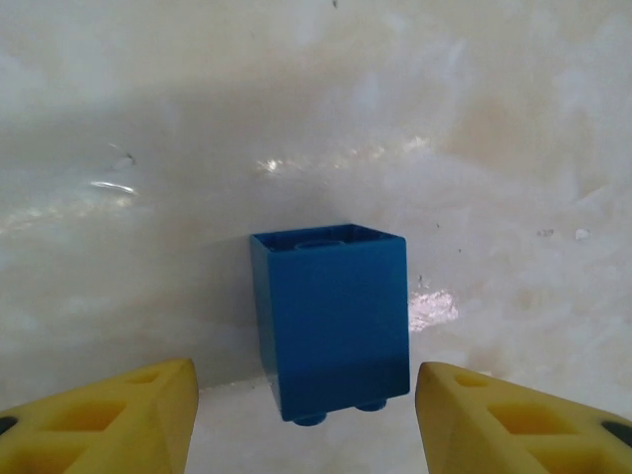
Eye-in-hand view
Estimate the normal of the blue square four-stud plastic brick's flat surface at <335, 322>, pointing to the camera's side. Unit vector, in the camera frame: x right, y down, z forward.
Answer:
(0.28, 0.11, -0.95)
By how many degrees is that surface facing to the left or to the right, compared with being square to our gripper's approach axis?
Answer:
to the right by 16 degrees
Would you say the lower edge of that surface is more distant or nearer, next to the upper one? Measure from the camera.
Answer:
more distant
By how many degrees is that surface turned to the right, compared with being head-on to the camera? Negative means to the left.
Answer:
20
